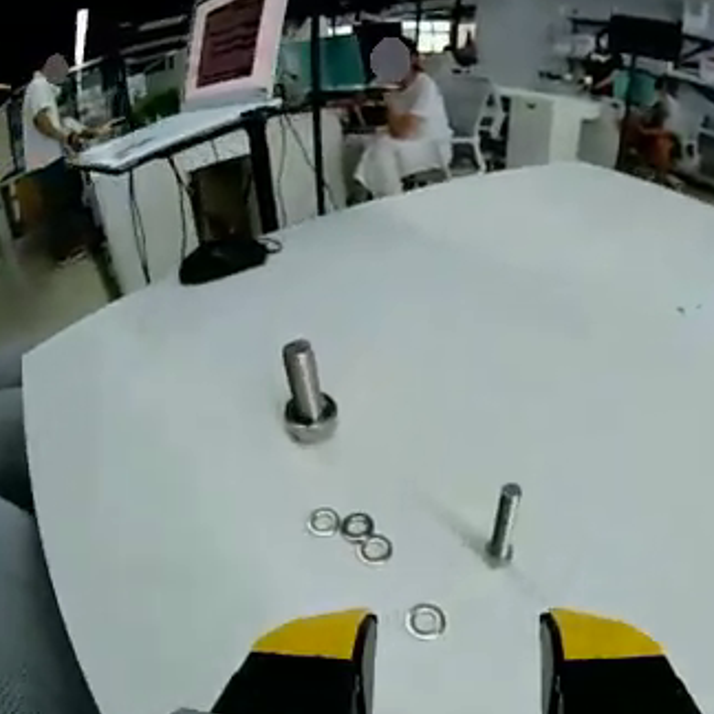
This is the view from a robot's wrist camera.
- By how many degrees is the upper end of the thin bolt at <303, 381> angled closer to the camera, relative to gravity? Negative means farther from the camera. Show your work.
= Ends: upper <294, 340>; lower <313, 422>
Axis, lower to upper (right, down, forward): (-0.12, -0.83, -0.54)
Up: (-0.10, -0.81, -0.58)
Result: -3
